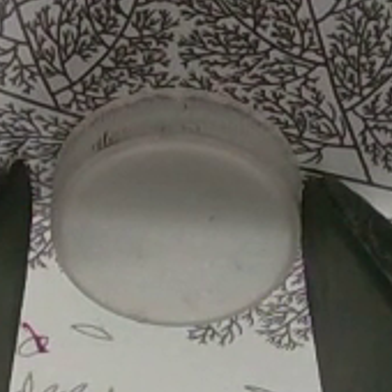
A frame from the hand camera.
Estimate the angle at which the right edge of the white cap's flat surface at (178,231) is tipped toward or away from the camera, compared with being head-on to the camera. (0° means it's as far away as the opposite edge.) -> 0°
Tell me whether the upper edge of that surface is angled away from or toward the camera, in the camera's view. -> toward the camera
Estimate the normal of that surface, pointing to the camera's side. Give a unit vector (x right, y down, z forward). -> (0.01, 0.60, -0.80)
